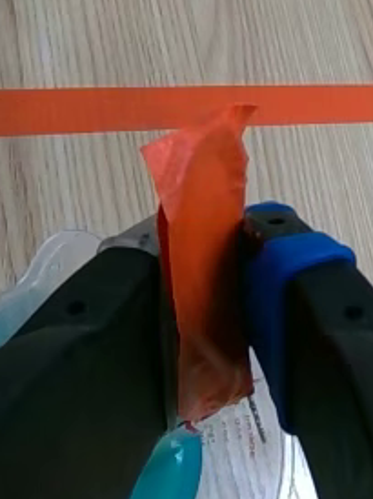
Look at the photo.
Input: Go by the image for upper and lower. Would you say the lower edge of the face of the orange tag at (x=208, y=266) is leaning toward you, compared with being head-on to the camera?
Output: no
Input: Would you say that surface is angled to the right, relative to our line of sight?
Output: yes
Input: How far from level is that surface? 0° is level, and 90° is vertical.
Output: 42 deg
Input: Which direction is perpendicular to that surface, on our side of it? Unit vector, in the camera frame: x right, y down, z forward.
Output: [0.72, 0.19, -0.67]
